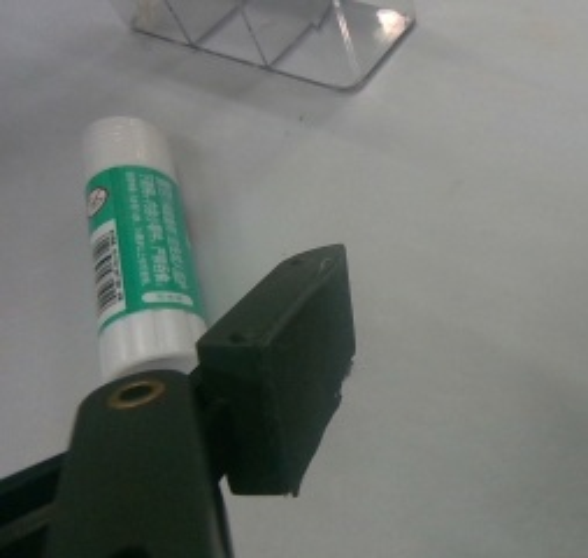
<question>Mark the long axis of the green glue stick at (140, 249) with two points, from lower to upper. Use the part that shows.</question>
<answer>(155, 375) and (124, 117)</answer>
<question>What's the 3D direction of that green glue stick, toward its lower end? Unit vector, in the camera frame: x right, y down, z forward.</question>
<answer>(0.22, 0.77, -0.59)</answer>
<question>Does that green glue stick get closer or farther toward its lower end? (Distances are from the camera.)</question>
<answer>closer</answer>
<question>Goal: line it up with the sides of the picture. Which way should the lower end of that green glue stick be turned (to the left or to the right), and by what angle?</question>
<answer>turn it 7 degrees left</answer>
